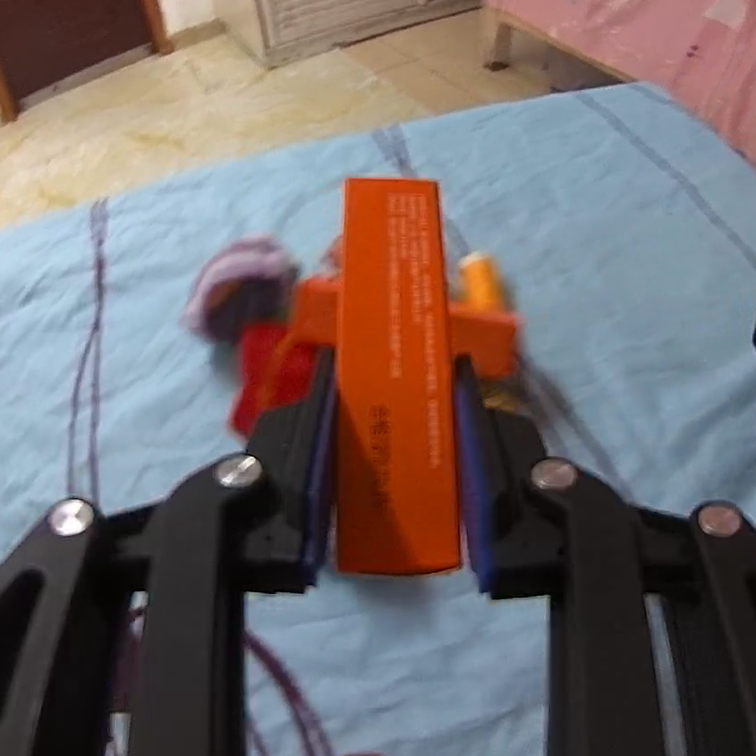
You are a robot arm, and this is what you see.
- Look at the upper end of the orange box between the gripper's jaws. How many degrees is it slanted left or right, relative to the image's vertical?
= left by 1°
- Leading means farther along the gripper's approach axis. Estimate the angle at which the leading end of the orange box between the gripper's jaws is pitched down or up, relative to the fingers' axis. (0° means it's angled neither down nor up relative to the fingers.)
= up by 43°
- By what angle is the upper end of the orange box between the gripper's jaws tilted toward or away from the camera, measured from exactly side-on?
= away by 20°
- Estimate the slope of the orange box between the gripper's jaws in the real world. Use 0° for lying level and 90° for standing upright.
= 15°
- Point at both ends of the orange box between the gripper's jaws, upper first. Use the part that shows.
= (391, 177) and (397, 575)
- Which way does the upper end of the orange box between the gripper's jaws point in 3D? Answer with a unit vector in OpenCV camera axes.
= (0.00, -0.95, 0.30)
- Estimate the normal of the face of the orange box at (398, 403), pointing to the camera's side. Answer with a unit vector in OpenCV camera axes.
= (0.03, -0.30, -0.95)
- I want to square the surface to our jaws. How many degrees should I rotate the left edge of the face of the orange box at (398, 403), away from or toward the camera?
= turn it away from the camera by 2°
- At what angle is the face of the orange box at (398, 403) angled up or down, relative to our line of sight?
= up by 15°
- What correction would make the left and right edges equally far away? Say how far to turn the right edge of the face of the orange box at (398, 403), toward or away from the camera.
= turn it toward the camera by 4°
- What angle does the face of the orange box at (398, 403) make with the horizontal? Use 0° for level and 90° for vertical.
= 16°
